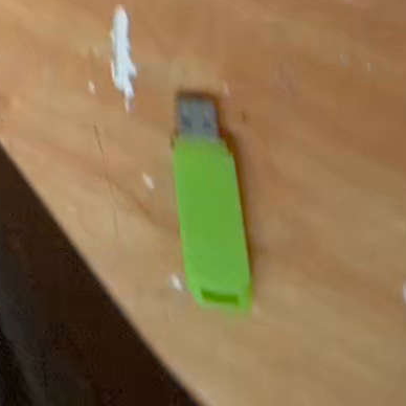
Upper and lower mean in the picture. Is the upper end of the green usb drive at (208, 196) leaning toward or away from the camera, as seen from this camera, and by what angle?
toward the camera by 1 deg
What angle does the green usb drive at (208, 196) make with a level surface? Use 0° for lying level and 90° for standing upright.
3 deg
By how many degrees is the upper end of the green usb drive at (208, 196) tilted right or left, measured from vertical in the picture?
left by 7 deg
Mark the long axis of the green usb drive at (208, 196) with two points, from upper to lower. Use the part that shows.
(195, 94) and (223, 309)
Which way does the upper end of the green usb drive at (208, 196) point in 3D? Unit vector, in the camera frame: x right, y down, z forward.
[0.00, -1.00, -0.03]
